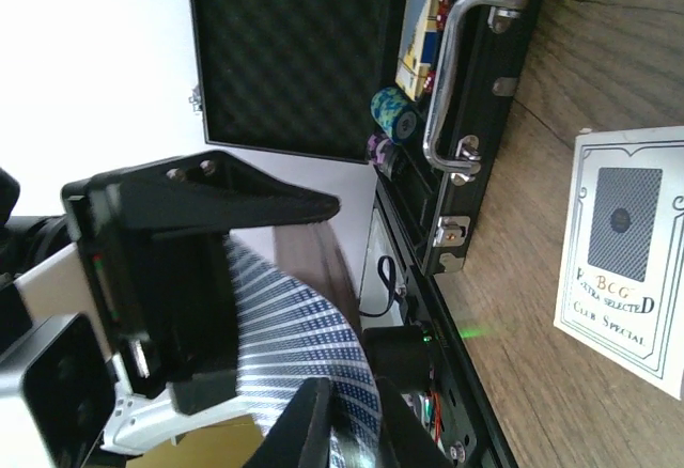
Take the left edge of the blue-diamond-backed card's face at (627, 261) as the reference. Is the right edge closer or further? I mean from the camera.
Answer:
Closer.
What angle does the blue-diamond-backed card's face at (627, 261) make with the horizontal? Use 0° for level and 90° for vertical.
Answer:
1°.
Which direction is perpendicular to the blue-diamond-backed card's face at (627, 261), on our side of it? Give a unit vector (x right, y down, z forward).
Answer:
(-0.99, 0.03, -0.17)
